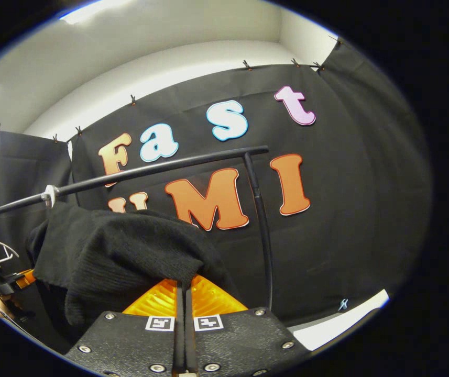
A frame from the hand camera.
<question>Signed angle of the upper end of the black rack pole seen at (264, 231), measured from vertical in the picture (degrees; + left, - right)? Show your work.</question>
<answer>Ends: upper (244, 153); lower (268, 310)
Result: 9</answer>
